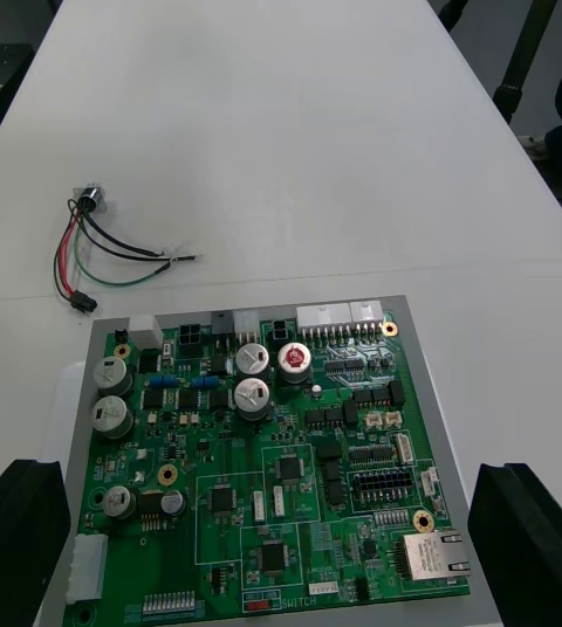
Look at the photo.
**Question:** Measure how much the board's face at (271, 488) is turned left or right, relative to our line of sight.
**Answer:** 3 degrees left

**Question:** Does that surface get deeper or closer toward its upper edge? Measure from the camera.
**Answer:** Deeper

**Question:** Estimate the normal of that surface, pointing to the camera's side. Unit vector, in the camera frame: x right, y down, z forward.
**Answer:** [-0.03, -0.50, -0.87]

